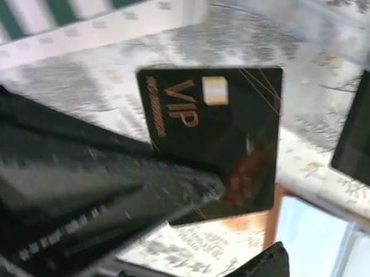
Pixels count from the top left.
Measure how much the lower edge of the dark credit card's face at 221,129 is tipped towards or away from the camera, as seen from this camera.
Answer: away by 32°
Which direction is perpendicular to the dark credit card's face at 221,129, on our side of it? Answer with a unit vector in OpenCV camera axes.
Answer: (0.00, 0.55, -0.83)
